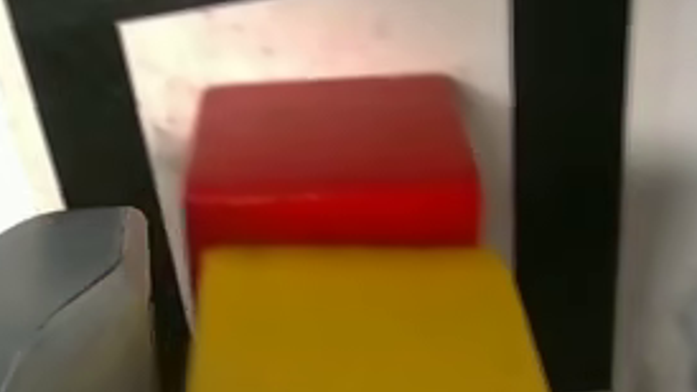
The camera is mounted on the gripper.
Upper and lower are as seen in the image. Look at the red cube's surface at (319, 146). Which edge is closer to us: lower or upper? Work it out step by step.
Normal (right, down, forward): [-0.02, -0.87, -0.49]
Result: The lower edge.
